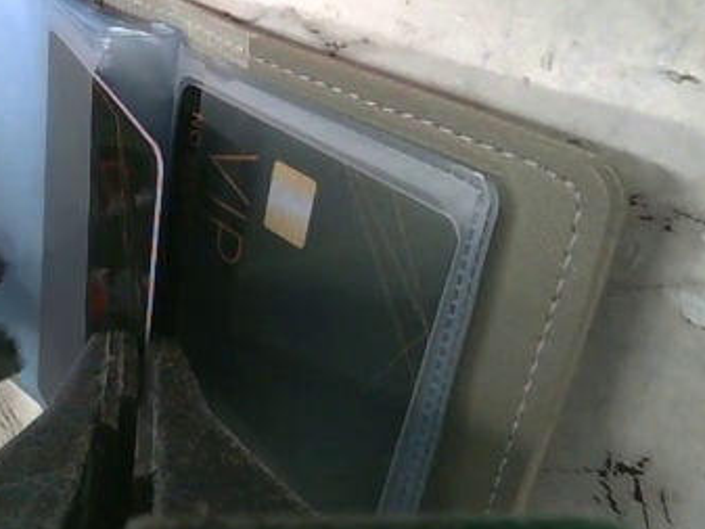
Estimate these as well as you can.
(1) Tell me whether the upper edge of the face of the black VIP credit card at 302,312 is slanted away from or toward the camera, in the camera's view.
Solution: Toward the camera
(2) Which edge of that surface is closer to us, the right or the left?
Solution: The right edge
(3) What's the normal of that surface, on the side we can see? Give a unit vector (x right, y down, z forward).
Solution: x=-0.59, y=0.24, z=-0.78
